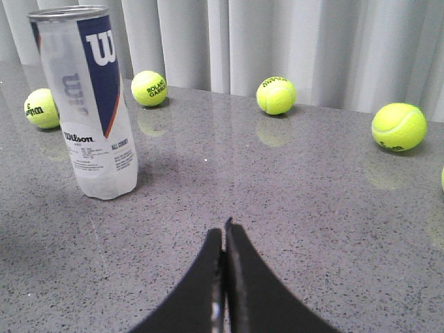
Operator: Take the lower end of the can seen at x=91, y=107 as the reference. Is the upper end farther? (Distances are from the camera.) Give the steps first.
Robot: Ends: upper x=68, y=6; lower x=112, y=198
Axis, lower to upper (right, down, forward): (0.02, -0.79, -0.61)
Result: No
